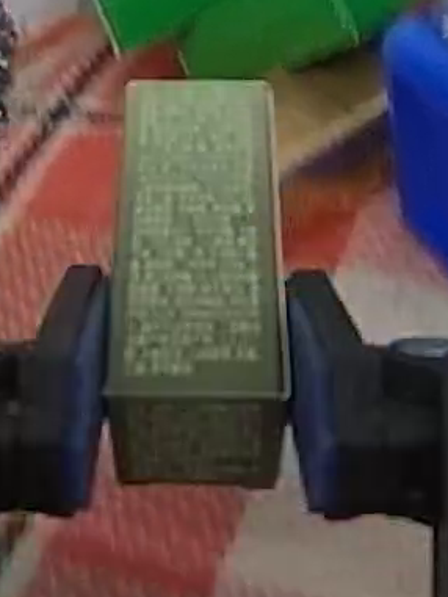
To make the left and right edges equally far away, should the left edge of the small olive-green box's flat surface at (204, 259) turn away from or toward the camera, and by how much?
Turn it toward the camera by 5°.
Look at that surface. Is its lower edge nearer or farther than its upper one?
Nearer.
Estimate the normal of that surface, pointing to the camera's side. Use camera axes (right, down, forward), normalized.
x=-0.06, y=-0.57, z=-0.82
